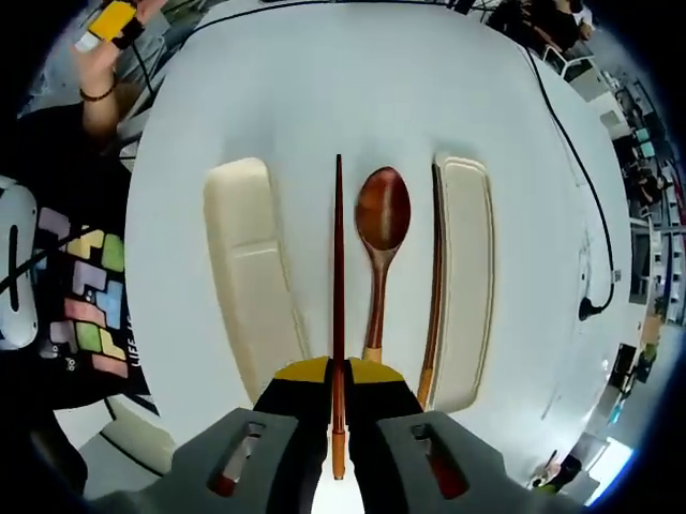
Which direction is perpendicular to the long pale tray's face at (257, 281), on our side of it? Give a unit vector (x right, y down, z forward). x=0.07, y=0.01, z=-1.00
